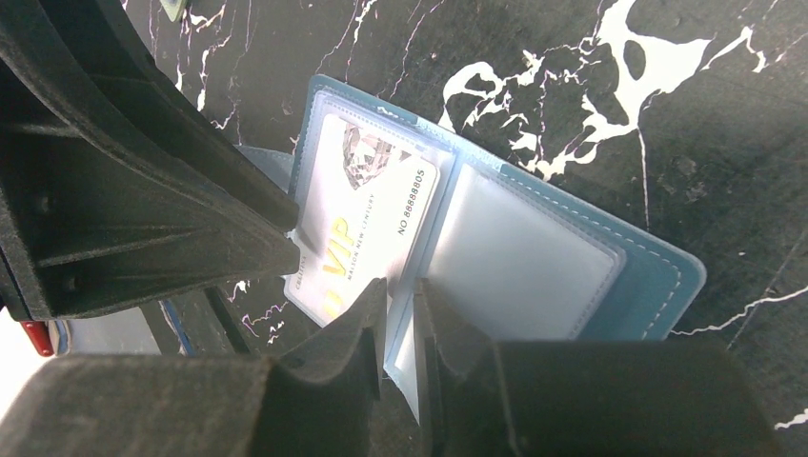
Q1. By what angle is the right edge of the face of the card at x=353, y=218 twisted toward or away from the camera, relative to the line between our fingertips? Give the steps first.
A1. Normal (right, down, forward): [-0.61, 0.14, -0.78]
Line between the fingertips: [1.00, -0.01, 0.01]
Result: toward by 39°

